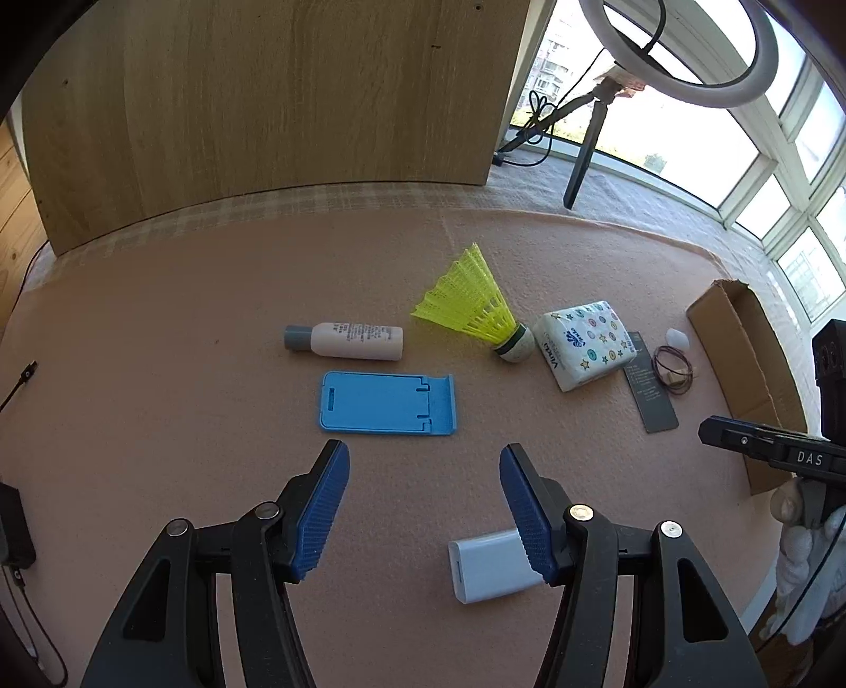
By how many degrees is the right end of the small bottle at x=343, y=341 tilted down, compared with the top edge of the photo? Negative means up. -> 5
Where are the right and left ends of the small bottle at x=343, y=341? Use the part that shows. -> x=402, y=346 and x=284, y=336
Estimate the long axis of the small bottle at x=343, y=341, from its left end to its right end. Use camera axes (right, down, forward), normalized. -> (0.99, 0.09, 0.14)
